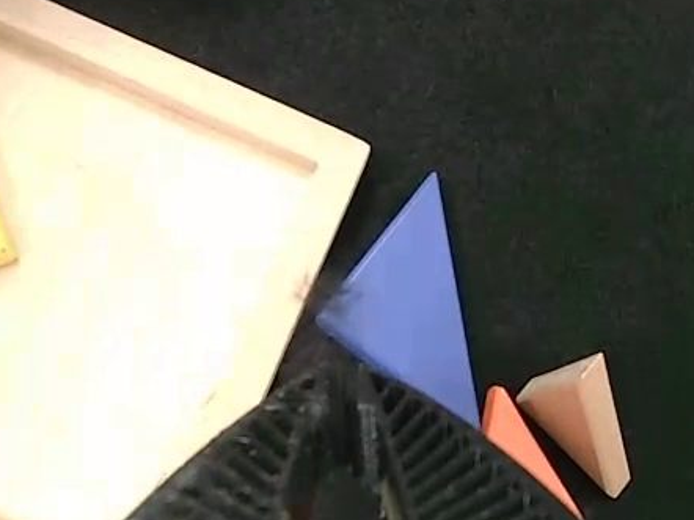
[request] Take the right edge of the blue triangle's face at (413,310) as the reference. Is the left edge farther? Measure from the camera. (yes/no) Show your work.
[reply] Normal (right, down, forward): [0.10, -0.27, -0.96]
Result: No
